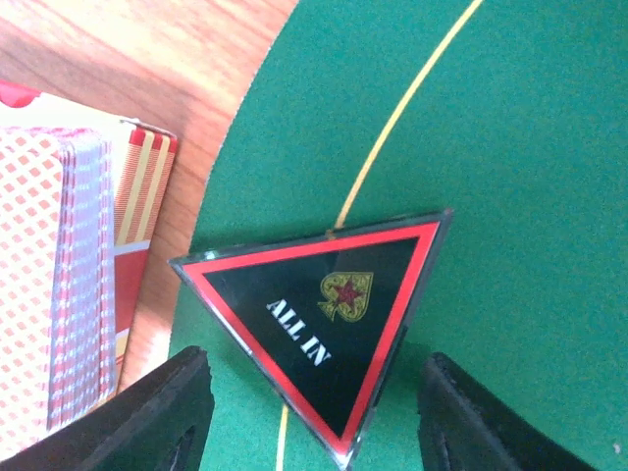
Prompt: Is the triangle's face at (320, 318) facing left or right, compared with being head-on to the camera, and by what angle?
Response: 9° left

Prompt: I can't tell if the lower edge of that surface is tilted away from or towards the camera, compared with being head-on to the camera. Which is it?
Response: Away from the camera

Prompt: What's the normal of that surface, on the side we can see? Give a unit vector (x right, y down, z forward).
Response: [-0.16, 0.09, -0.98]

